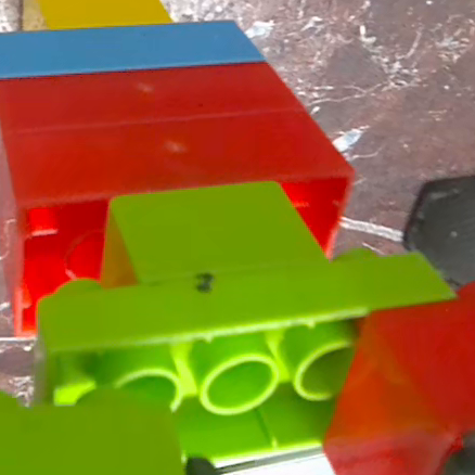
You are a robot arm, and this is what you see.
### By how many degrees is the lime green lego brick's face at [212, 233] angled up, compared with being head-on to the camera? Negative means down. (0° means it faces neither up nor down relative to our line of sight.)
48

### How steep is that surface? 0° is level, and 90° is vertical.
90 degrees

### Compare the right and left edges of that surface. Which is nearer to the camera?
Left

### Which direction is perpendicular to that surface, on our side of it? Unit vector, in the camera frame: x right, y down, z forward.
[0.17, -0.74, -0.65]

